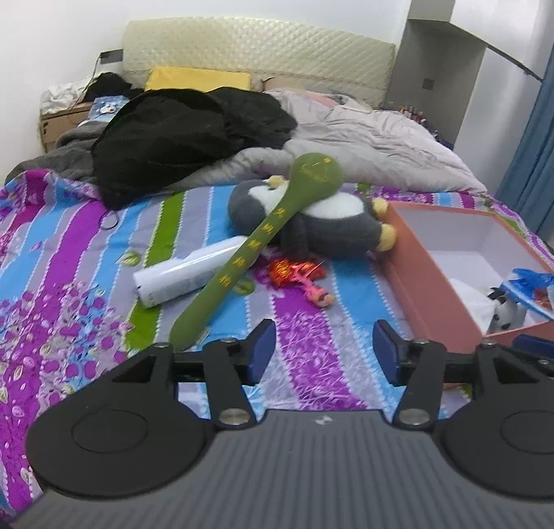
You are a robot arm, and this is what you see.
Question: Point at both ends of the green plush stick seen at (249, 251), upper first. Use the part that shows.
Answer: (332, 158) and (172, 348)

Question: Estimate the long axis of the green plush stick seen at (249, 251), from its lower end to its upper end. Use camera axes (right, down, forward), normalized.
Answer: [0.55, -0.72, 0.42]

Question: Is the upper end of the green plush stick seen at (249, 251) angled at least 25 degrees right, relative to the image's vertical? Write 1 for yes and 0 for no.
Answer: 1

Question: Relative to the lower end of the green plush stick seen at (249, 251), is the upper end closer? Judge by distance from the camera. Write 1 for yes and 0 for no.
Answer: 0

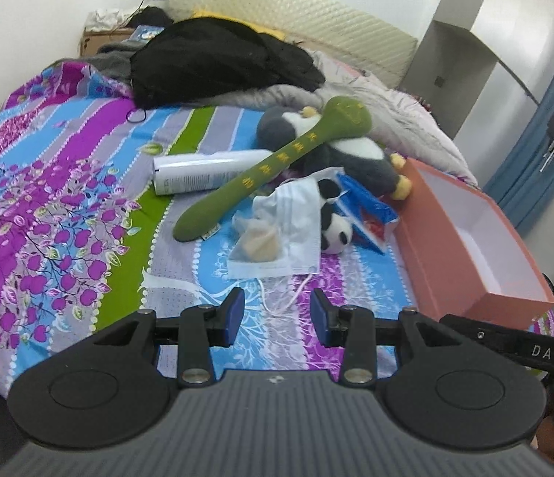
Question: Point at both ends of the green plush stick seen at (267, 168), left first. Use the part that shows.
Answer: (174, 238) and (364, 105)

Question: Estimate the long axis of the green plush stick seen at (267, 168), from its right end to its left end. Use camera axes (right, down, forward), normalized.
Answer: [-0.68, 0.61, -0.40]

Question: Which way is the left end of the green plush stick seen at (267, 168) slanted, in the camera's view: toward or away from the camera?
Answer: Toward

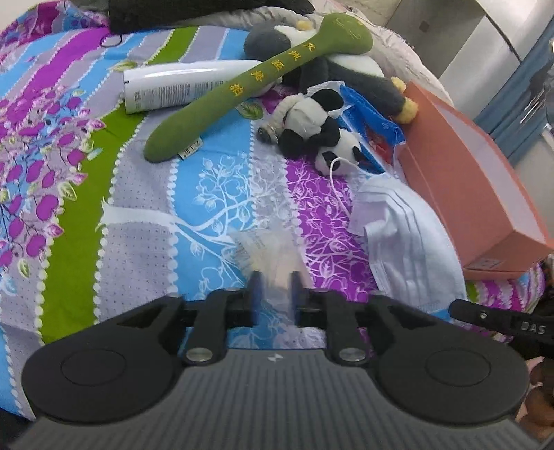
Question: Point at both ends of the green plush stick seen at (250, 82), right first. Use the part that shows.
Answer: (364, 22) and (146, 160)

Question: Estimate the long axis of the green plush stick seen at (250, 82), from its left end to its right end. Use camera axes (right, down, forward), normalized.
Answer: [0.64, -0.71, 0.31]

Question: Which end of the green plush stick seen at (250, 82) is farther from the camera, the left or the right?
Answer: Right

